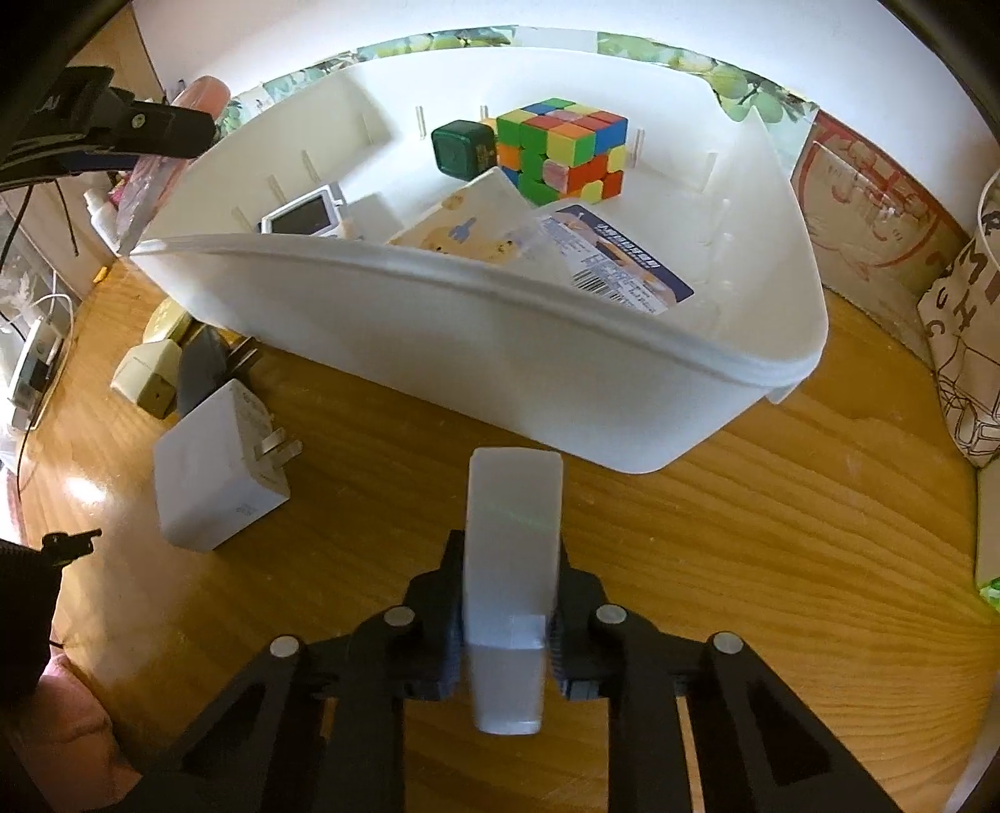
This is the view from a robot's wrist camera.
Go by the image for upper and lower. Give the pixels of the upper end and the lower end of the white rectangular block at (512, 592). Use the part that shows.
(518, 447) and (505, 735)
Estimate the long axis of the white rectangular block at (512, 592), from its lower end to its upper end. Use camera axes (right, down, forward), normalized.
x=0.04, y=-0.99, z=0.11
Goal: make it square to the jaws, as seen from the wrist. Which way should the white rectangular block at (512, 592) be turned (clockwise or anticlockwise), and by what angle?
turn it 2 degrees anticlockwise
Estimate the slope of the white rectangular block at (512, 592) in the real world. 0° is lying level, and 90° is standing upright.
20 degrees
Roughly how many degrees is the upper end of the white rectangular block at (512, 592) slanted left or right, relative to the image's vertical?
3 degrees right
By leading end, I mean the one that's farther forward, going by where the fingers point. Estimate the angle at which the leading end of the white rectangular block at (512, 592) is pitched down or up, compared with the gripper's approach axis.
74 degrees up
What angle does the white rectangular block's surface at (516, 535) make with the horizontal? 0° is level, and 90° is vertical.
15 degrees
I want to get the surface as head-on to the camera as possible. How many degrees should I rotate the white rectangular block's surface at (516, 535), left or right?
turn it 1 degree right
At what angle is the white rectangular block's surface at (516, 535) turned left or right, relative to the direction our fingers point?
3 degrees left
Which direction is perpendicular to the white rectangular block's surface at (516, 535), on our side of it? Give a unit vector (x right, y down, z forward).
x=-0.06, y=-0.20, z=-0.98
